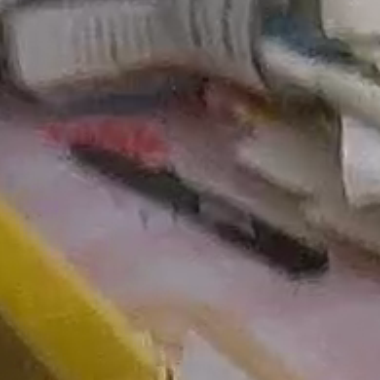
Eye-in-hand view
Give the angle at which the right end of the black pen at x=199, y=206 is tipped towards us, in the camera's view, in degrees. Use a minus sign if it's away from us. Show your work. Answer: Ends: right x=326, y=272; left x=69, y=143
Axis, left to right (right, down, forward): [0.70, 0.33, -0.63]
Result: 39
